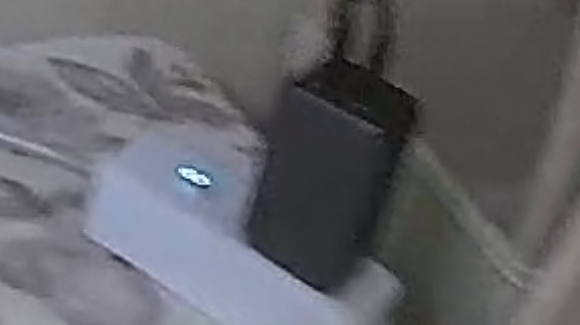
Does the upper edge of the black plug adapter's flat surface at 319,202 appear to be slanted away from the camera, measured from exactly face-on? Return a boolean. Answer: False
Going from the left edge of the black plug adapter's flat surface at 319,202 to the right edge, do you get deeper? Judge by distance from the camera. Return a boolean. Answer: False
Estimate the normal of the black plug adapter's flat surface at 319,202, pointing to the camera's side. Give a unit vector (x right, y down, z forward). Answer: (-0.36, 0.37, -0.86)
